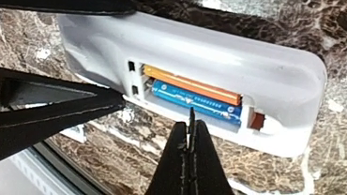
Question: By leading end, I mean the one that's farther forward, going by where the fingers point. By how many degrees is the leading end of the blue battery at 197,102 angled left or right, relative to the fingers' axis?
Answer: 62 deg left.

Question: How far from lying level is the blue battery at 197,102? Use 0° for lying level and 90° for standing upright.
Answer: 1 deg.

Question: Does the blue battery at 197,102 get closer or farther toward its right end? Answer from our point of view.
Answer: Closer.

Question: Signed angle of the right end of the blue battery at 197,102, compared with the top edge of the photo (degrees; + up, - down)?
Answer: -19

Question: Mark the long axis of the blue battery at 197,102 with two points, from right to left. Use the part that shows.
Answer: 242,117 and 152,86

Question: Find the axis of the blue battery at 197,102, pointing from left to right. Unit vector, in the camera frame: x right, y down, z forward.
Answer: (0.86, 0.32, -0.39)

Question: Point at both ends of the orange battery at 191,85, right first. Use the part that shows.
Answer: 241,100 and 142,68

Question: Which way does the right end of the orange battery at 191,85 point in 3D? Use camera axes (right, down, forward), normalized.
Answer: (0.85, 0.31, -0.42)

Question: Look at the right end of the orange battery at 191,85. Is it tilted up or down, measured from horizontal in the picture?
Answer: Down.

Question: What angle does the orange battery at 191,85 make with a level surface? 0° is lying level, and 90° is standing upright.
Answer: 1 deg.

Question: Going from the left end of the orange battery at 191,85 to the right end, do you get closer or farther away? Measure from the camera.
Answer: Closer.

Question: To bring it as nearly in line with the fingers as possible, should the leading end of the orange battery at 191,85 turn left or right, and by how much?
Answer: Turn it 61 deg right.

